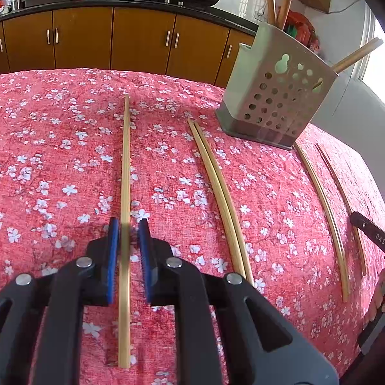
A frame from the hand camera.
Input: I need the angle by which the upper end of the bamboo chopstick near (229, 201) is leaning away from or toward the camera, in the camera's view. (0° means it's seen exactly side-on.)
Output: away from the camera by 31 deg
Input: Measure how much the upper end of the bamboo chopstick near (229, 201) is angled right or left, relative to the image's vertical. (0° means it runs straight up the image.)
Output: left by 19 deg
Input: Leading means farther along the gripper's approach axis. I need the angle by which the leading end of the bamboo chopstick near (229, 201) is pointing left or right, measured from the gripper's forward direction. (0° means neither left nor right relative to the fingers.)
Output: left by 3 deg
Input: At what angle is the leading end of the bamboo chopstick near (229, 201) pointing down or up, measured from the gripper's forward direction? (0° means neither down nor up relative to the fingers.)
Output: up by 36 deg
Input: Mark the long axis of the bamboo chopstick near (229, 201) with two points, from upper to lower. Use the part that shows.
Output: (195, 120) and (251, 285)
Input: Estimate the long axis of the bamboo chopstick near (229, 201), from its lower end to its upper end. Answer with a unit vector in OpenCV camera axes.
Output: (-0.23, -0.83, 0.51)
